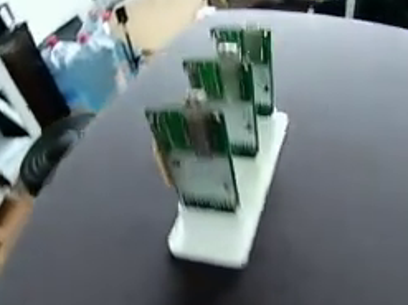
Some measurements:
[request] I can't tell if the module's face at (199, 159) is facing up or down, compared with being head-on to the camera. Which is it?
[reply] down
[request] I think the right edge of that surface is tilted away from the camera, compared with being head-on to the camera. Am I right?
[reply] no
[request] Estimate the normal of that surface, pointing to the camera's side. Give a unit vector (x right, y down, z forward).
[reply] [-0.25, 0.66, -0.71]
